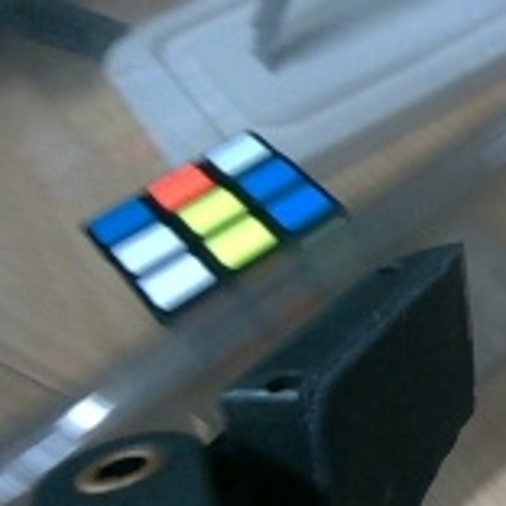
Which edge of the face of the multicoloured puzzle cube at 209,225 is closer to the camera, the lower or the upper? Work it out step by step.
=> Normal (right, down, forward): (-0.44, -0.63, -0.64)
Result: Lower.
